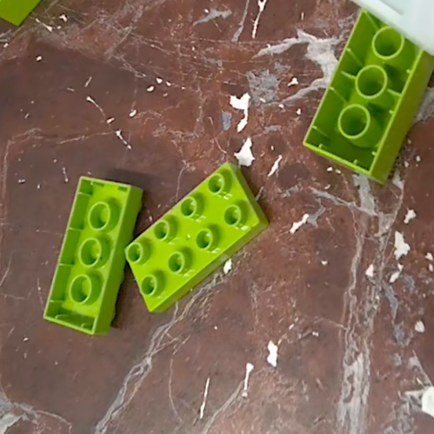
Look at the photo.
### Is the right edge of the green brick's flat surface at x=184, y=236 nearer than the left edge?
yes

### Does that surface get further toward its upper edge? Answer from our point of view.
yes

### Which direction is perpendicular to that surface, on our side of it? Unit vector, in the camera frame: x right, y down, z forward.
[-0.52, -0.14, -0.85]

